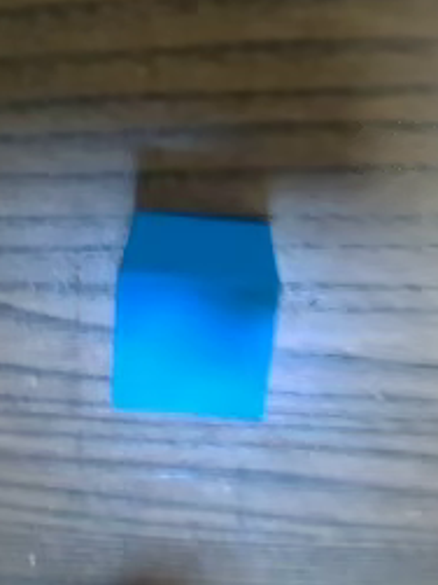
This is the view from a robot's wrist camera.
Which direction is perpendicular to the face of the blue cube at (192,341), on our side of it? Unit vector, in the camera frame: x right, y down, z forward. x=-0.01, y=0.37, z=-0.93
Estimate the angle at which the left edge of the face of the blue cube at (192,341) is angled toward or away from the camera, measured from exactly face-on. 3° away
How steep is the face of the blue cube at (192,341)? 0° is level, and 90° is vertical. 2°
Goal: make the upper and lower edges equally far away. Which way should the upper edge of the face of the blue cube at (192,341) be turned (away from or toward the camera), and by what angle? turn it 26° away from the camera
